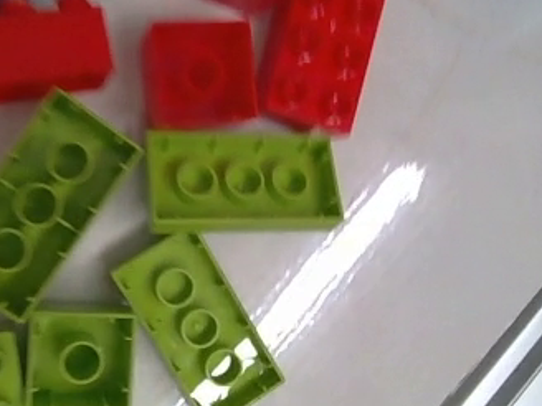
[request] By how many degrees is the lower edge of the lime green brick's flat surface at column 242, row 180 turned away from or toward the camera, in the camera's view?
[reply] 8 degrees toward the camera
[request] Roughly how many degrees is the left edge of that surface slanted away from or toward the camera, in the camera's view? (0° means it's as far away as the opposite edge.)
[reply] 18 degrees toward the camera
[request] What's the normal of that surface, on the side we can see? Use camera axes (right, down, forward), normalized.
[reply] x=0.34, y=-0.10, z=-0.93
